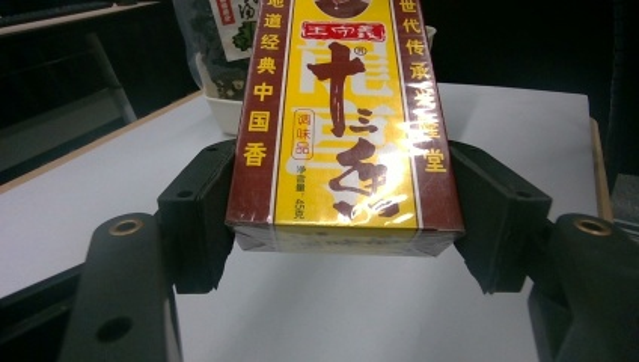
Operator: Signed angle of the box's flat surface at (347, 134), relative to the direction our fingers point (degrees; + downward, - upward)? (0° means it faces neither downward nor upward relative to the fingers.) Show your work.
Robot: Normal (right, down, forward): (0.03, -0.45, -0.89)
Fingers: (0.00, -0.30, 0.95)
Result: -44
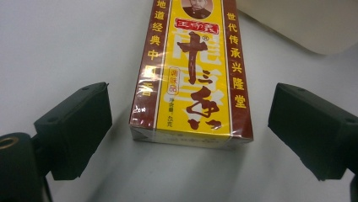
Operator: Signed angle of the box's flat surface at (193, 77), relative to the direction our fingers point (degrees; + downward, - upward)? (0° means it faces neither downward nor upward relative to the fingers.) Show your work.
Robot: Normal (right, down, forward): (0.15, -0.45, -0.88)
Fingers: (0.00, -0.30, 0.95)
Result: -44
